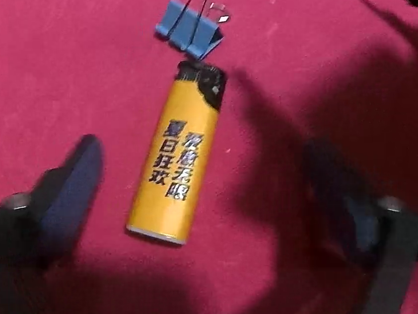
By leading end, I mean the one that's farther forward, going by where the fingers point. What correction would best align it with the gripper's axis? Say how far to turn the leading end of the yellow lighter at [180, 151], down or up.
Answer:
Turn it 39 deg down
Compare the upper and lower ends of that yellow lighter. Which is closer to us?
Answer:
The lower end
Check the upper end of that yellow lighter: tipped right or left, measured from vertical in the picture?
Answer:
Right
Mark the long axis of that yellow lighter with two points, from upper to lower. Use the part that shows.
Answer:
[204, 63] and [155, 238]
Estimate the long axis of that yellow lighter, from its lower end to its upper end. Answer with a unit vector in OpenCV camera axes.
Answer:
x=0.22, y=-0.93, z=0.31
